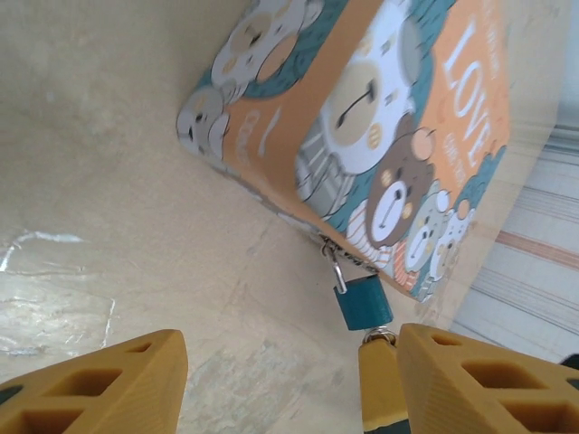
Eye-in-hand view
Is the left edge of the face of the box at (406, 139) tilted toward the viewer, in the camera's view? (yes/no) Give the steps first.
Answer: Normal (right, down, forward): x=0.69, y=0.33, z=-0.64
Result: yes
